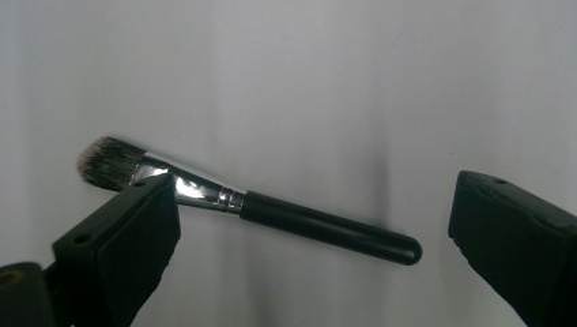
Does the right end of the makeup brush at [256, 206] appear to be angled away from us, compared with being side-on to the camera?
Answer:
no
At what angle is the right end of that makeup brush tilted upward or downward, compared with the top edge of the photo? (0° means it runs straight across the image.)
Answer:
17° down
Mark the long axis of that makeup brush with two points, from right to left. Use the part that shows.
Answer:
[420, 257] and [82, 151]
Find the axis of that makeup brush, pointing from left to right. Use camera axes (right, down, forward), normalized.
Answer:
(0.96, 0.29, -0.08)
